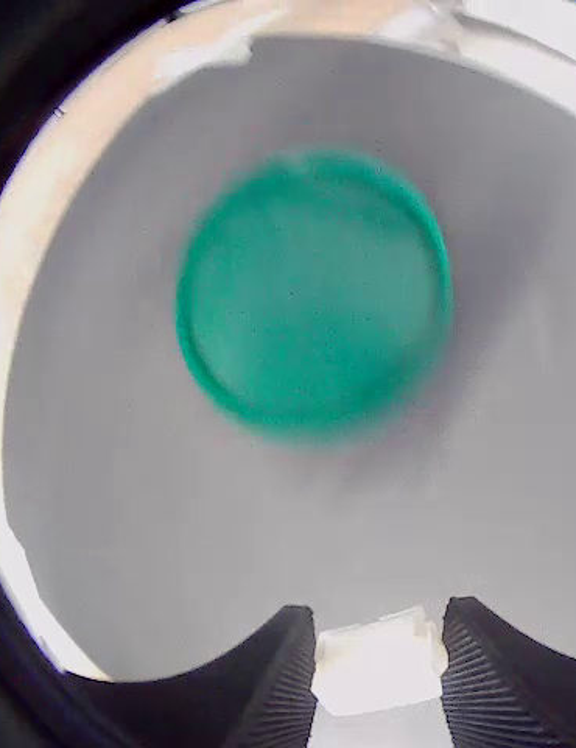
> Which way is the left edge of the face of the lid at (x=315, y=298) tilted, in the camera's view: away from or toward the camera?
away from the camera
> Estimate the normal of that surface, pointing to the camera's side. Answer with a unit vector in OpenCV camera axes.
(-0.25, -0.04, -0.97)
